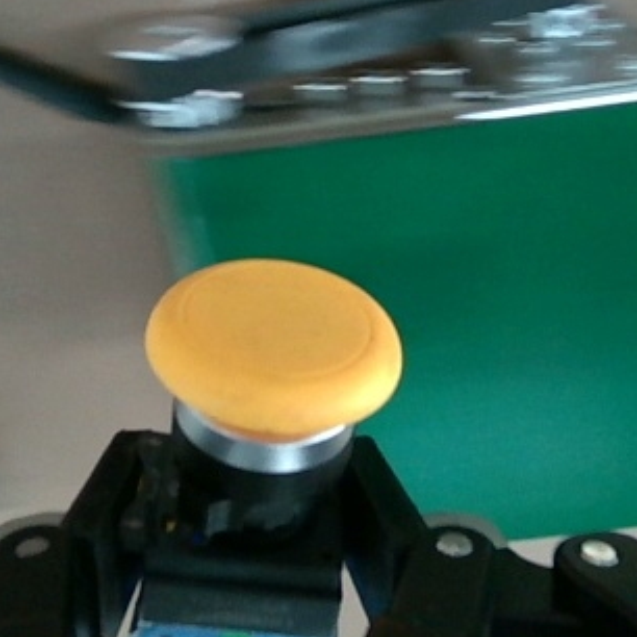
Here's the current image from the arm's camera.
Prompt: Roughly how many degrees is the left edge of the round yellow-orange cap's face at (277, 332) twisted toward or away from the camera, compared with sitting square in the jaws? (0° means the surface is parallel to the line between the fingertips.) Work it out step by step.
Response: Normal (right, down, forward): (0.12, -0.71, -0.69)
Line between the fingertips: (1.00, -0.02, 0.02)
Result: toward the camera by 7°

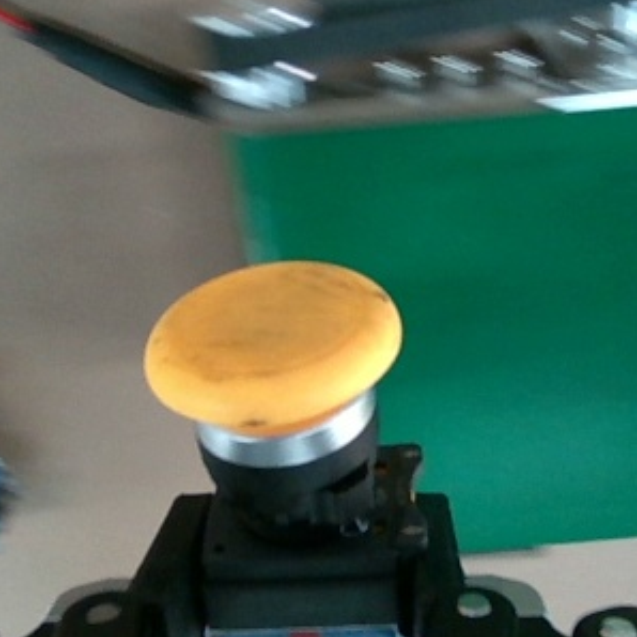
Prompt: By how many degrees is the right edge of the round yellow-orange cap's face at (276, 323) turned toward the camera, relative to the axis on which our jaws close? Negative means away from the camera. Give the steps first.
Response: Normal (right, down, forward): (-0.06, -0.78, -0.62)
Line between the fingertips: (1.00, -0.02, -0.06)
Result: 1

